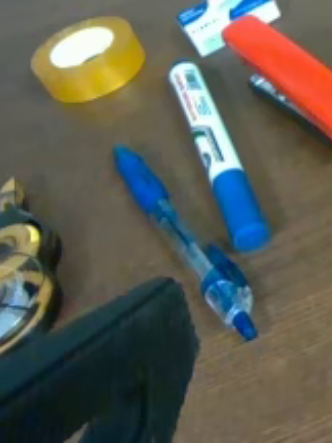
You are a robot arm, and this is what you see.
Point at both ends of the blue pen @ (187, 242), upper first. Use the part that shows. (113, 148) and (260, 333)
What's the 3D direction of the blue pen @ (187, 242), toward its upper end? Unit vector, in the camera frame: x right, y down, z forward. [-0.41, -0.55, 0.73]
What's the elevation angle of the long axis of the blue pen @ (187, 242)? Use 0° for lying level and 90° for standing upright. 1°
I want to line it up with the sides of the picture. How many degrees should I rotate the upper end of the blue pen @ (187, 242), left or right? turn it right by 39°
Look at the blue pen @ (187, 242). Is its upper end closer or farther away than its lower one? farther away
